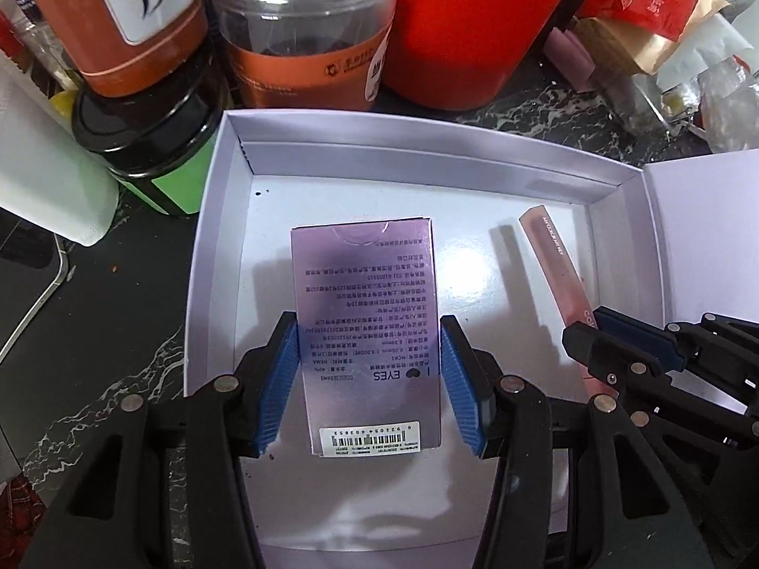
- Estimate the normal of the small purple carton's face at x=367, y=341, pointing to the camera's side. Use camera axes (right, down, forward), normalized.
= [0.05, 0.05, -1.00]
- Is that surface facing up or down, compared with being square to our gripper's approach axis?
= up
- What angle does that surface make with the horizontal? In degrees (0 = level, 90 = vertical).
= 12°
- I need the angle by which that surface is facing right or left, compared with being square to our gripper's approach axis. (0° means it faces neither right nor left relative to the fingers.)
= 1° left
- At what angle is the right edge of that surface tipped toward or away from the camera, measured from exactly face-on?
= 1° away
